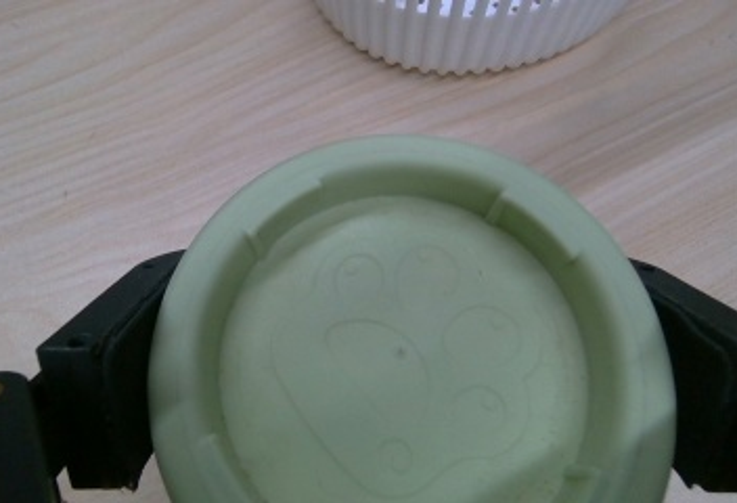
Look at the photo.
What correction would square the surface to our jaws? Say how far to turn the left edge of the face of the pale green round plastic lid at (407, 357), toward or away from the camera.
turn it toward the camera by 1°
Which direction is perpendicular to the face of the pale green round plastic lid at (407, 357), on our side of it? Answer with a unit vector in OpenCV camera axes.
x=0.02, y=-0.32, z=-0.95
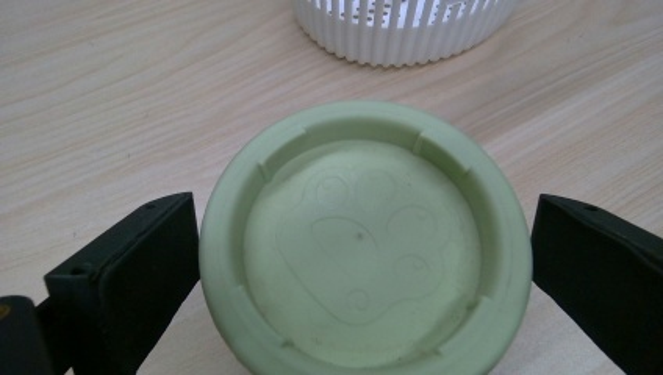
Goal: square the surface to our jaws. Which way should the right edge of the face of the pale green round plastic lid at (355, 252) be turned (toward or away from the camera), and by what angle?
turn it away from the camera by 2°
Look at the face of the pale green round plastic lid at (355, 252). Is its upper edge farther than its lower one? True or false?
true
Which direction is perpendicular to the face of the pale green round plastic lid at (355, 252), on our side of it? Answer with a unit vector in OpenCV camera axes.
x=-0.04, y=-0.44, z=-0.90
